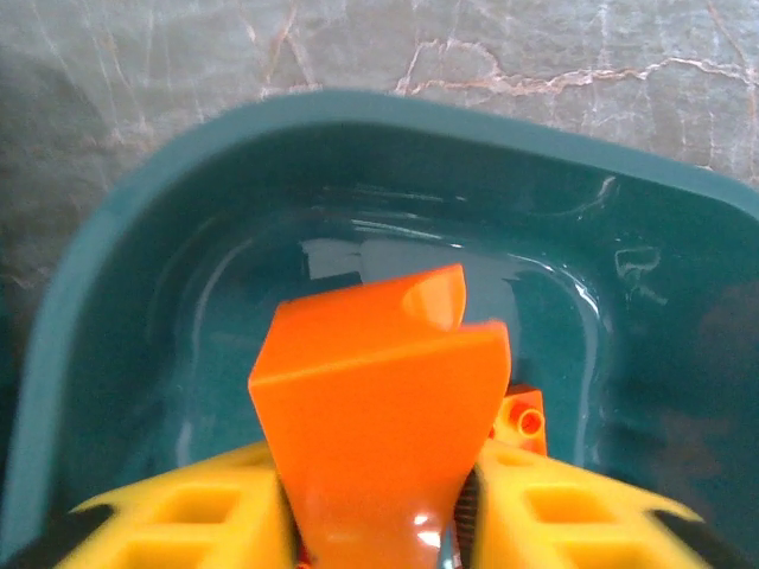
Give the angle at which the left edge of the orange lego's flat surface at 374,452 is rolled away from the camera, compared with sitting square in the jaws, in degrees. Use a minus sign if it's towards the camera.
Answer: -6
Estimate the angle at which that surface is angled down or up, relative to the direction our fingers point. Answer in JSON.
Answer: {"direction": "up", "degrees": 4}
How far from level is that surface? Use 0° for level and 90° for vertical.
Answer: 23 degrees.
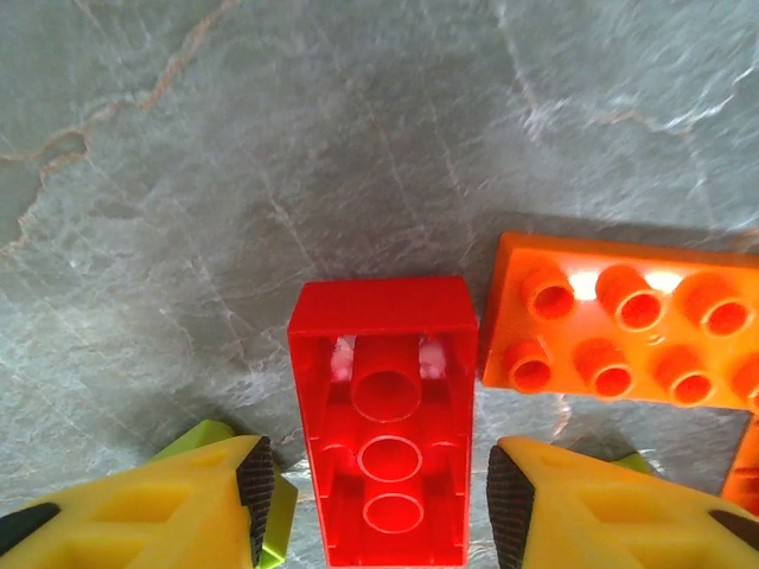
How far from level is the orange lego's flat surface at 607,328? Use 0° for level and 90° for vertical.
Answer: 4 degrees.
